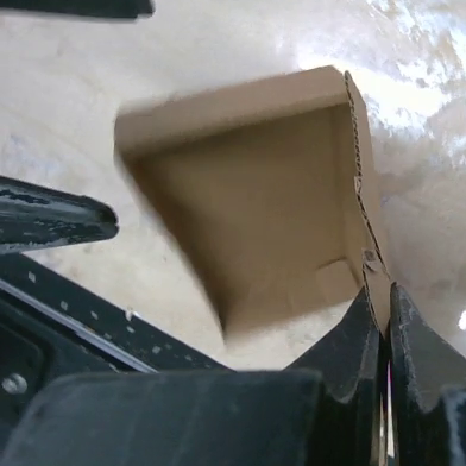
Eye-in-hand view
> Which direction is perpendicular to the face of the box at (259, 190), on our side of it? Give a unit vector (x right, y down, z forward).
[0.27, 0.73, -0.62]
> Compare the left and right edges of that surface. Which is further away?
Right
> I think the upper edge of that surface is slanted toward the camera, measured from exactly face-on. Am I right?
Yes
